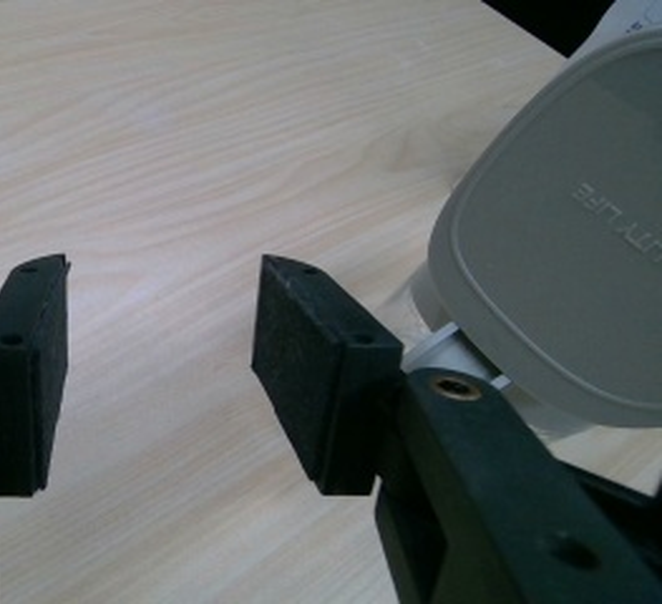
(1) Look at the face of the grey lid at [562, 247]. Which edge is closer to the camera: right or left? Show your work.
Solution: Normal (right, down, forward): x=-0.64, y=0.34, z=-0.69
Result: right
